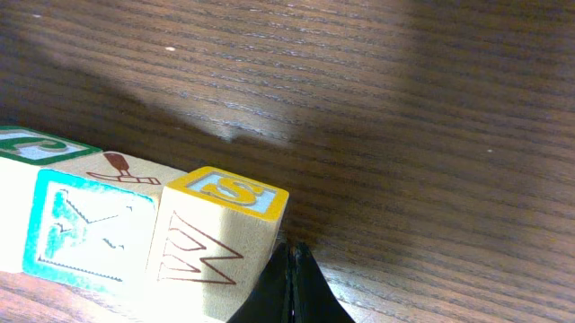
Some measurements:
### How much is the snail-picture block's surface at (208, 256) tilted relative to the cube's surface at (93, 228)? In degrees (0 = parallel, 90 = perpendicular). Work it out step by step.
Normal (right, down, forward): [-0.03, 0.11, -0.99]
Other normal: [-0.02, 0.08, -1.00]
Result: 1°

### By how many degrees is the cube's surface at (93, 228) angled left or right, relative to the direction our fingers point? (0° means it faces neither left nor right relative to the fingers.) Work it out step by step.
Normal (right, down, forward): [-0.02, 0.08, -1.00]
Fingers: [0.00, -0.42, 0.91]
Result: left by 1°

